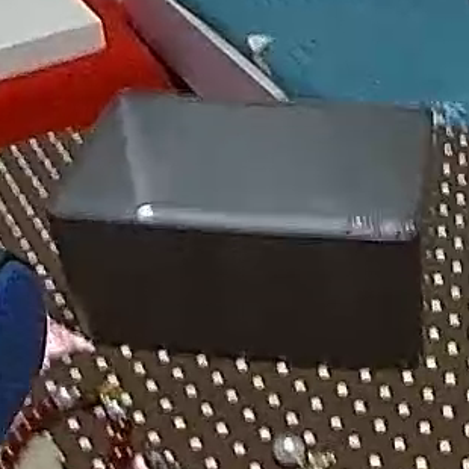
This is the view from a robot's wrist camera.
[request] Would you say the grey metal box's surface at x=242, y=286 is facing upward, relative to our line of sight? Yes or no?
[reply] no
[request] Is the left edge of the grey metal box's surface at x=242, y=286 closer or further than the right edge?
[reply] further
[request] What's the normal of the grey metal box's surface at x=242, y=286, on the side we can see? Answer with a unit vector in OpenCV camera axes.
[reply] [-0.23, 0.61, -0.76]
